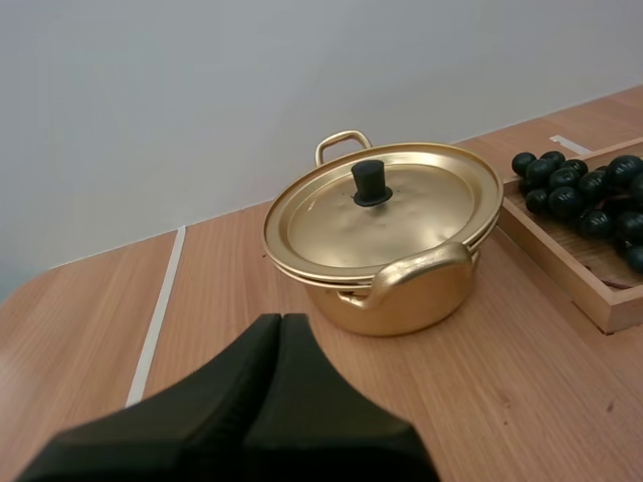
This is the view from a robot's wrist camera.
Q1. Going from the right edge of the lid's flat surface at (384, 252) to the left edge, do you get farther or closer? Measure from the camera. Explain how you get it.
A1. Normal (right, down, forward): [-0.29, -0.78, -0.56]
Result: Farther.

